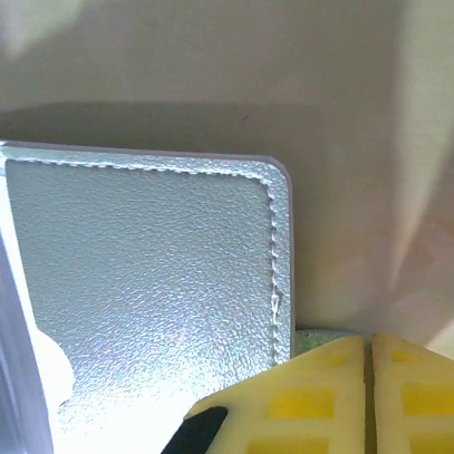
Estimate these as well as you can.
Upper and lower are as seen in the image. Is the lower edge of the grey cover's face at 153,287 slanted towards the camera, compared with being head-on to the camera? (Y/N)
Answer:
N
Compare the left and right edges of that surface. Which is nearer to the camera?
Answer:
Right.
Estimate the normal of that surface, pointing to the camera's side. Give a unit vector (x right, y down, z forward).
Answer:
x=-0.35, y=0.33, z=-0.88
